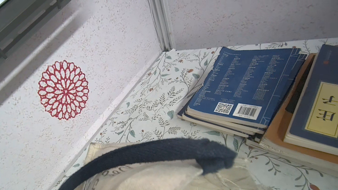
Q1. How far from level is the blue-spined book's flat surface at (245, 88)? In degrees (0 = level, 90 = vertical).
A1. 4°.

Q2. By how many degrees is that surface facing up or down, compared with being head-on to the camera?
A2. Up by 46°.

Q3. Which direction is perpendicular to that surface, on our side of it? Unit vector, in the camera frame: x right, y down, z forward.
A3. (-0.21, -0.71, -0.68)

